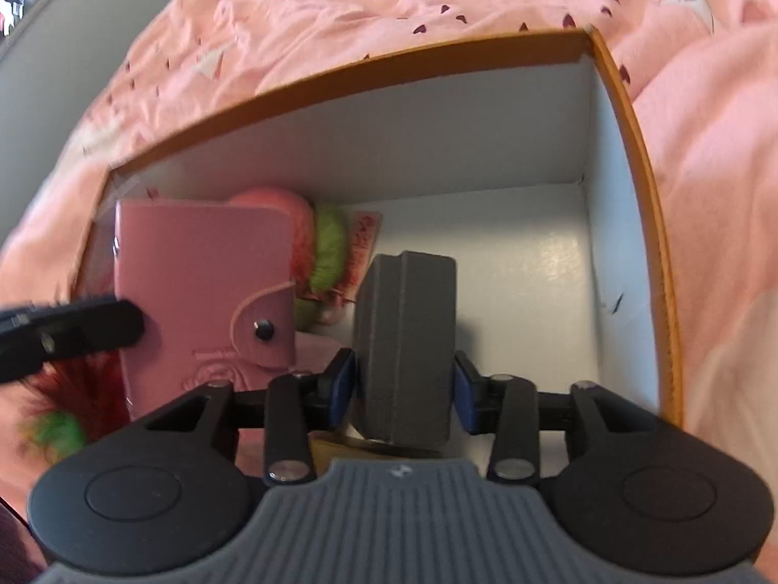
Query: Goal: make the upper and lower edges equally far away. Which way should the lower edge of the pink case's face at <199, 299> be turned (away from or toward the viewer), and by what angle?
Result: turn it toward the viewer by 4°
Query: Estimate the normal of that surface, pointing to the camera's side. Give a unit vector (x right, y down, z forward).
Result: (0.54, 0.04, -0.84)
